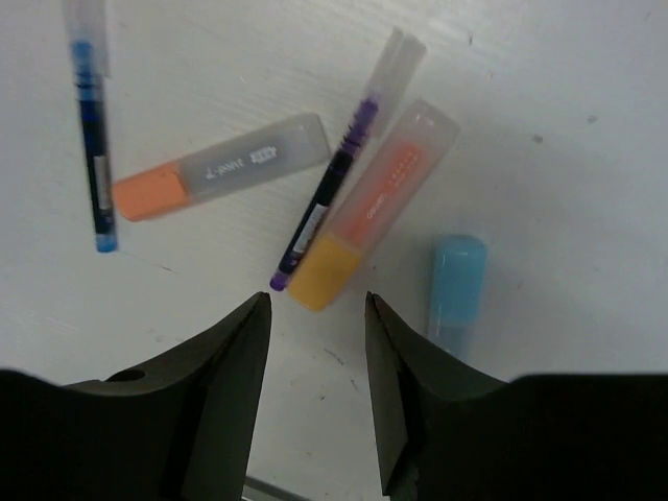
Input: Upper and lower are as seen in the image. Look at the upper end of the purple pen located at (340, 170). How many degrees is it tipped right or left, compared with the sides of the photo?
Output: right by 29 degrees
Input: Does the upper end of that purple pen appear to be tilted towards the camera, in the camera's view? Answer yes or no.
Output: yes
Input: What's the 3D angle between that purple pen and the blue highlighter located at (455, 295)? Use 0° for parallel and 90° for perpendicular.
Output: 28 degrees
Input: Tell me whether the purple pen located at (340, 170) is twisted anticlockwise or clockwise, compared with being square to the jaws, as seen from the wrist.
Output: clockwise
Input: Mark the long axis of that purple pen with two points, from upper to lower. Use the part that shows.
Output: (414, 37) and (274, 289)
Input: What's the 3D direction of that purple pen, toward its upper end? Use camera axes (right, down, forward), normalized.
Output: x=0.47, y=-0.79, z=-0.39
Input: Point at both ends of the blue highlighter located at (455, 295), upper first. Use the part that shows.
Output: (464, 235) and (445, 356)
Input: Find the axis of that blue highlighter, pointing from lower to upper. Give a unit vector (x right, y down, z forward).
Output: x=0.01, y=-0.90, z=-0.43
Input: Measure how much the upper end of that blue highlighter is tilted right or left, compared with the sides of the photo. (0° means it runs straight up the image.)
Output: right by 9 degrees
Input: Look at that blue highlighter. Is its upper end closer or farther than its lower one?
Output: closer
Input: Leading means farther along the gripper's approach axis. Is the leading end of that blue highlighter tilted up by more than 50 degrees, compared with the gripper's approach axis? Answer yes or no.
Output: yes
